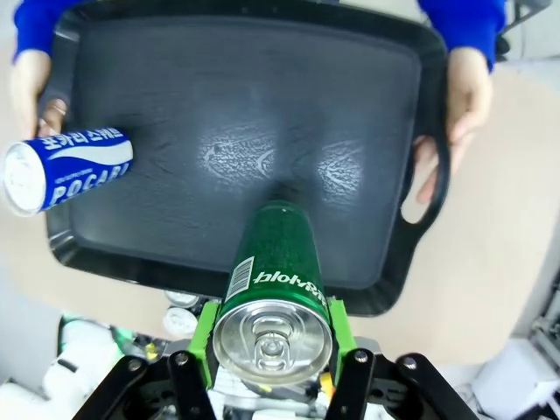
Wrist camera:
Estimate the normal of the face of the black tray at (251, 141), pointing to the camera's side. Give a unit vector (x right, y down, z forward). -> (-0.04, 0.28, -0.96)
